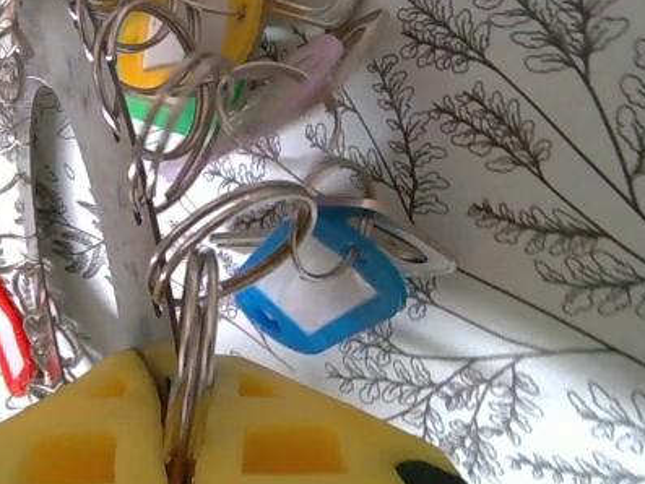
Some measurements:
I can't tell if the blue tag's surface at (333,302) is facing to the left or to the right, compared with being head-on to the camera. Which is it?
to the left
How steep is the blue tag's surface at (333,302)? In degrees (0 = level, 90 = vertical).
1 deg
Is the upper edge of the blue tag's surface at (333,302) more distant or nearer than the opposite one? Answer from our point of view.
nearer
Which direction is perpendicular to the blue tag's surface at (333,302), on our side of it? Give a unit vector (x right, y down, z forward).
[-0.56, 0.31, -0.77]
